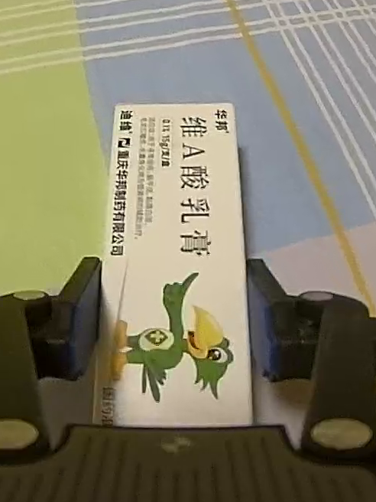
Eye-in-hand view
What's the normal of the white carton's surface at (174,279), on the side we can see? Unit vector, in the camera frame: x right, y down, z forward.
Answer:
[0.01, -0.44, -0.90]
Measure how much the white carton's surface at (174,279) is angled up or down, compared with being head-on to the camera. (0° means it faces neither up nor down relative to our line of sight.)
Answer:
23° up
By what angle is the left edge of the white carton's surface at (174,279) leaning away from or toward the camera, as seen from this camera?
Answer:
1° away from the camera
